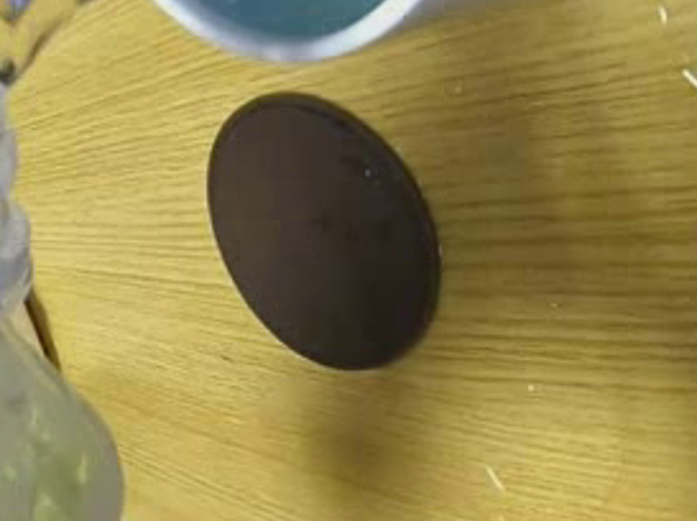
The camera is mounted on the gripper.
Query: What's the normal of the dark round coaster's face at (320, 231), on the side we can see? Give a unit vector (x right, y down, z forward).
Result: [-0.62, 0.34, -0.71]
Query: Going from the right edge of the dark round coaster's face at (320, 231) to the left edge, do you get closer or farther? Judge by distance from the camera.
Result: farther
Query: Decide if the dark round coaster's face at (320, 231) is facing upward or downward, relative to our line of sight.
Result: down
